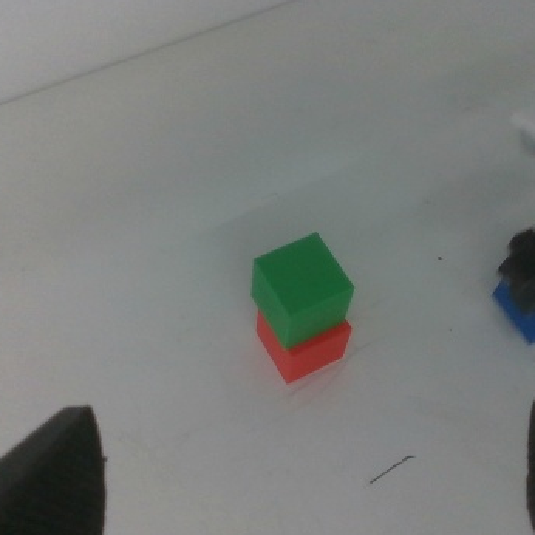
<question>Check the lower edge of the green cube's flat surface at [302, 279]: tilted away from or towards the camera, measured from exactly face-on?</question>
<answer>Towards the camera</answer>
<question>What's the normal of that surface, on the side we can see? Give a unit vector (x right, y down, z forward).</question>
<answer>(0.04, -0.47, -0.88)</answer>
